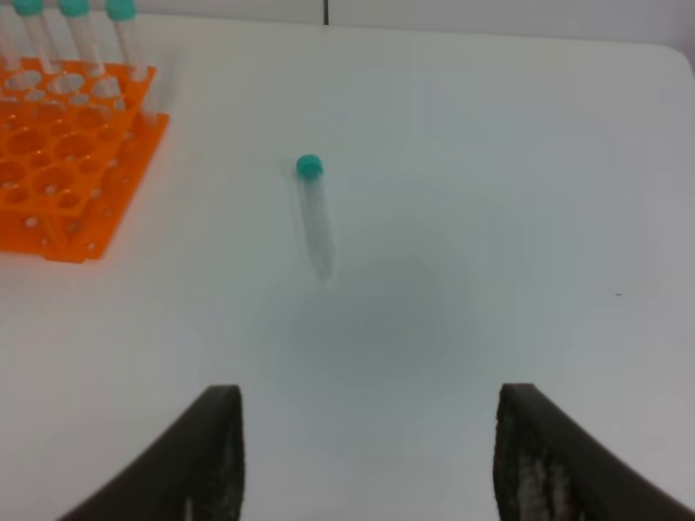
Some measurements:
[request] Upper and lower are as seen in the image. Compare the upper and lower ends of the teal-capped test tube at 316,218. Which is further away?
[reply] Upper
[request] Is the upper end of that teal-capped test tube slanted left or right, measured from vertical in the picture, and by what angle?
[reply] 8° left
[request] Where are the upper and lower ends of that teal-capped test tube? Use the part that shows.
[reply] 307,155 and 325,279
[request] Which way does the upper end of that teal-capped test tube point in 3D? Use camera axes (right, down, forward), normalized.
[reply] x=-0.14, y=-0.76, z=0.63
